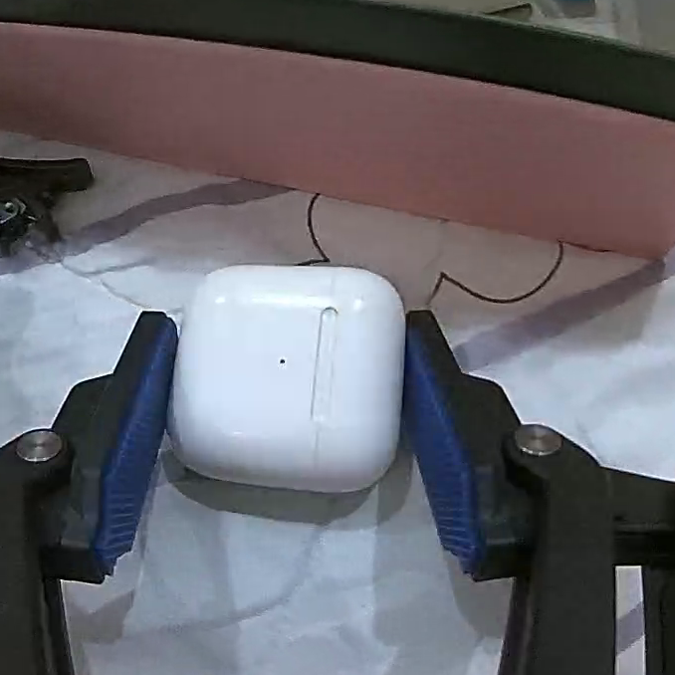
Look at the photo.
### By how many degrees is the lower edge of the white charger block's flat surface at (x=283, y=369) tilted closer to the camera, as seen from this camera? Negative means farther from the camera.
12

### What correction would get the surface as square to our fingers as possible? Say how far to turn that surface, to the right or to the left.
Turn it 11 degrees right

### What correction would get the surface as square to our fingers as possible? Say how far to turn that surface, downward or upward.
Turn it 44 degrees down

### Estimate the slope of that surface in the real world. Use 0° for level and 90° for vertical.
2 degrees

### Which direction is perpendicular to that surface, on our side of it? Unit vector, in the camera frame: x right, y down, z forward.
(-0.05, -0.25, -0.97)

